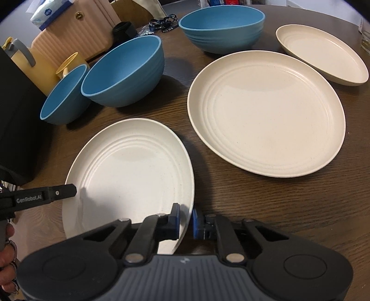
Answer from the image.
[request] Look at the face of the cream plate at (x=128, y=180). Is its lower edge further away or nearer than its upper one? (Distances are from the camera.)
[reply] nearer
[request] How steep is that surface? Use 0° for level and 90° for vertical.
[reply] 1 deg
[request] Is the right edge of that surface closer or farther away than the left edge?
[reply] closer
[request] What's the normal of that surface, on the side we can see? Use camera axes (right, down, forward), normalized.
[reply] x=-0.29, y=-0.43, z=-0.86
